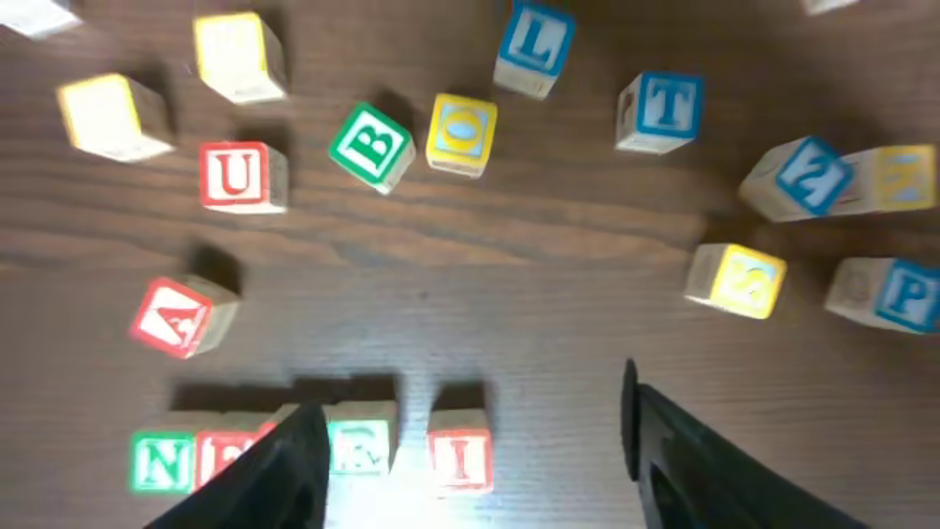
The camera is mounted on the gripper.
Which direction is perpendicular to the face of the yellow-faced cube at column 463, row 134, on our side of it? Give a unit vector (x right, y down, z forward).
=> x=0.04, y=0.02, z=-1.00
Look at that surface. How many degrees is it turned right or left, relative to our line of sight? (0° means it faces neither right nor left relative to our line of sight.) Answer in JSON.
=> {"direction": "right", "degrees": 2}
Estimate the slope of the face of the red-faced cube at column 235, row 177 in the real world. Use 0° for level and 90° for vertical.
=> 1 degree
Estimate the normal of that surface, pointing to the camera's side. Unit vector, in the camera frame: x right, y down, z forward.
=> x=0.05, y=0.03, z=-1.00
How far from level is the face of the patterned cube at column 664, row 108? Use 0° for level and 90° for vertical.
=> 1 degree
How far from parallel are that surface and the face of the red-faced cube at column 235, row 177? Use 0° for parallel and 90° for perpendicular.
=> 1 degree
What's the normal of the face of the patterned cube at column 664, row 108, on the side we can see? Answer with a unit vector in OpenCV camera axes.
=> x=0.02, y=0.02, z=-1.00
